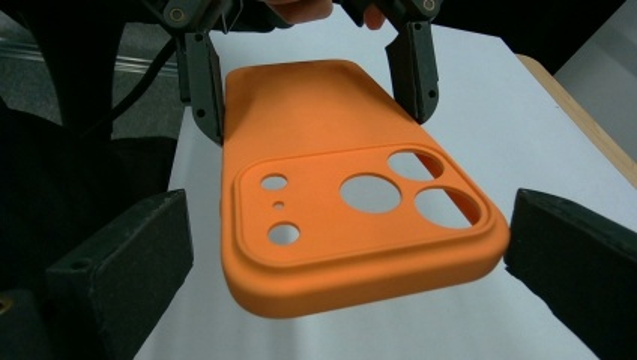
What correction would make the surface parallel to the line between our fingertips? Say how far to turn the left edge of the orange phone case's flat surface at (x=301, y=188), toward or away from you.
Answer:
0 deg
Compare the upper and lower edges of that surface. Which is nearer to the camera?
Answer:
lower
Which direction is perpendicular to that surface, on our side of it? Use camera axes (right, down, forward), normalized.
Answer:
x=0.01, y=-0.79, z=-0.62
